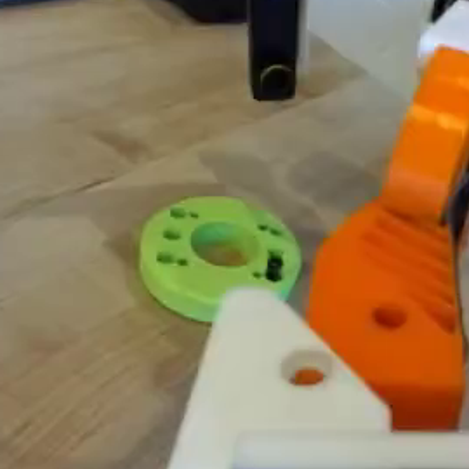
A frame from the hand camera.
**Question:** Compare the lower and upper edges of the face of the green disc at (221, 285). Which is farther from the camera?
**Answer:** Upper

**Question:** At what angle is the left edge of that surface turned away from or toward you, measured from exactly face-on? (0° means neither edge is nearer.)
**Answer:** 11 deg toward

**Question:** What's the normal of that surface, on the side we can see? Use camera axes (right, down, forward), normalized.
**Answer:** x=0.16, y=-0.73, z=-0.66

